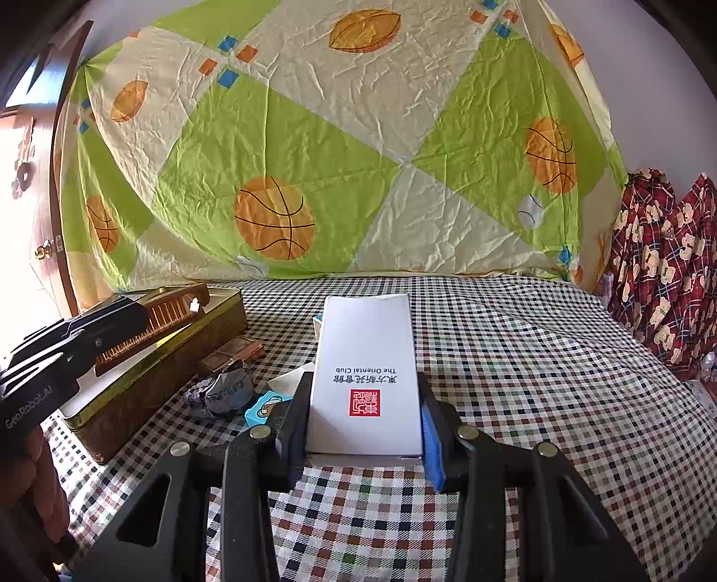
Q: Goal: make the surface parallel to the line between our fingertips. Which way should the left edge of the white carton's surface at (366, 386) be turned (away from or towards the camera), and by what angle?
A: turn it 2° towards the camera
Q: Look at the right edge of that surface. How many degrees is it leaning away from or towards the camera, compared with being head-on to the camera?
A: 1° towards the camera
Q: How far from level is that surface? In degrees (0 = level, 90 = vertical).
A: 25°
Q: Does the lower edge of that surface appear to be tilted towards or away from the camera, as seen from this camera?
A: towards the camera
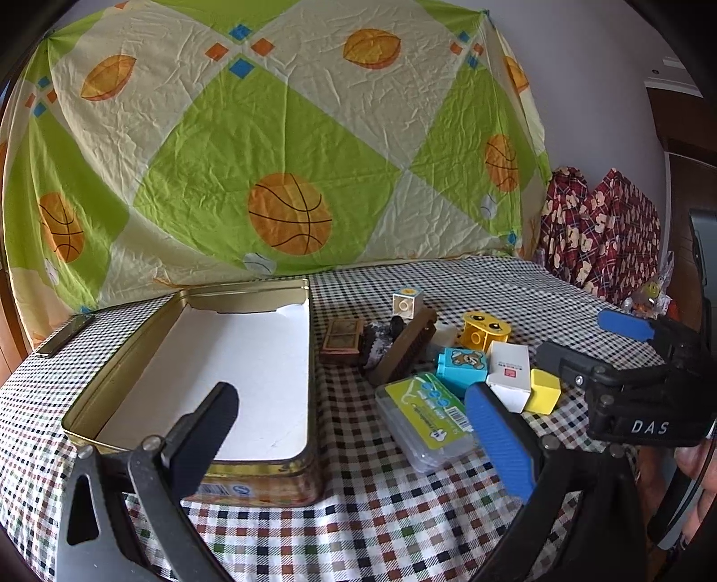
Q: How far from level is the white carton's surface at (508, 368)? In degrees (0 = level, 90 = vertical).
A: 1°
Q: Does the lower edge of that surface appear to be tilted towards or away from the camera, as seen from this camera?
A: towards the camera
